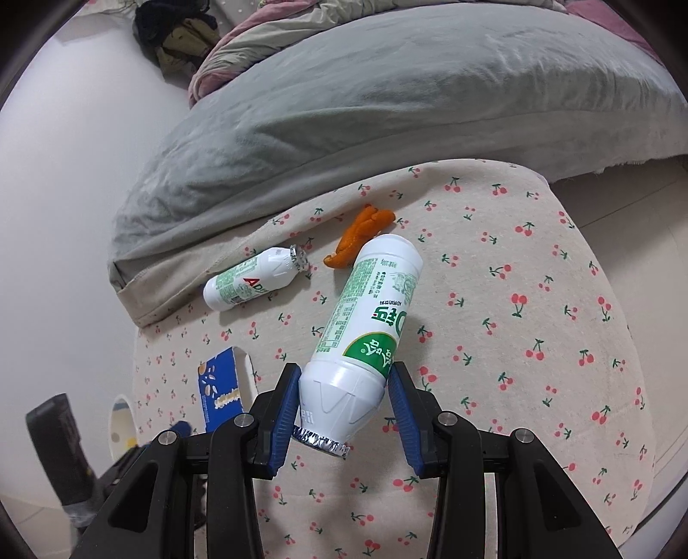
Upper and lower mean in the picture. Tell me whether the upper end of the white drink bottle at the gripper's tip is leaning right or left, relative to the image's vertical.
Right
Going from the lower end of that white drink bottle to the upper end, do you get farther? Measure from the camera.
Yep
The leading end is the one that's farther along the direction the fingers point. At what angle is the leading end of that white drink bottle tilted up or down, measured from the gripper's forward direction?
44 deg up
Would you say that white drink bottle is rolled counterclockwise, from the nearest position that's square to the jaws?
Nope
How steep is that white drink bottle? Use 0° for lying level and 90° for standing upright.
16 deg
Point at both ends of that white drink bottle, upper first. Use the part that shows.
<397, 235> and <316, 450>
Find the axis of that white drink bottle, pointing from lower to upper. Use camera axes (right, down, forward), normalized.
(0.35, -0.76, 0.55)
